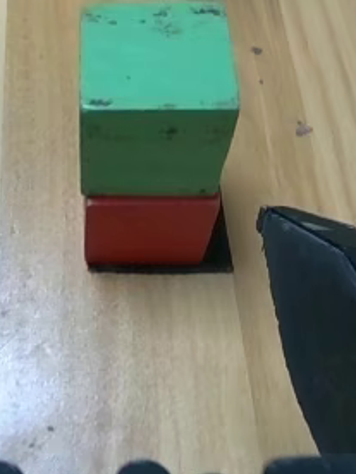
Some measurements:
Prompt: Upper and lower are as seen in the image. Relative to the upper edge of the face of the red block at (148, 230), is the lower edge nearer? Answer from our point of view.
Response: no

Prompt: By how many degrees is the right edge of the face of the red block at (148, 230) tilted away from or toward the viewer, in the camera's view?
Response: 7° away

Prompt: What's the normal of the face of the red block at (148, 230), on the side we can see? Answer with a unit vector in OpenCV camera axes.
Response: x=0.08, y=0.85, z=-0.52

